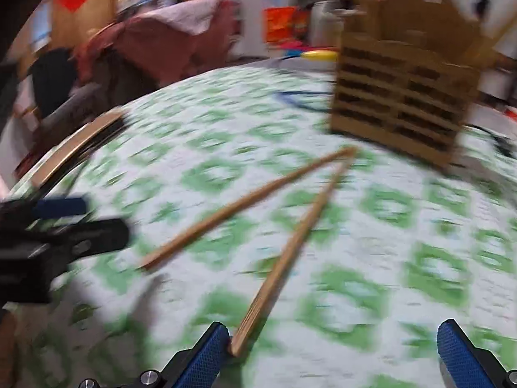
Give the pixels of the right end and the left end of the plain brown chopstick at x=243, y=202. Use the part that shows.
x=354, y=147 and x=140, y=269
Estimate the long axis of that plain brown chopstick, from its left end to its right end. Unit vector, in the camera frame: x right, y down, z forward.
x=0.79, y=-0.42, z=0.44
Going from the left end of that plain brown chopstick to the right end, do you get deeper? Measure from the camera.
yep
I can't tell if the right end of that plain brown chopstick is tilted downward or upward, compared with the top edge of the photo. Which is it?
upward
